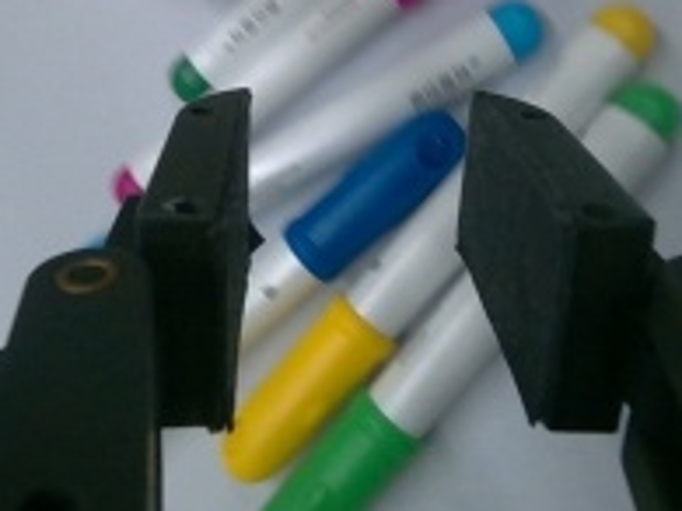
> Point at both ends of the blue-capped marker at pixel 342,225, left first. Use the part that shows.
225,328 and 456,124
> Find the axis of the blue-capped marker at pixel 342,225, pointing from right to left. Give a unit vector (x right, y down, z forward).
(-0.74, 0.64, 0.19)
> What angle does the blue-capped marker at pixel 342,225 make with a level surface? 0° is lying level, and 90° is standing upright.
0°
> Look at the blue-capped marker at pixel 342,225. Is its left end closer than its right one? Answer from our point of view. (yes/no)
no
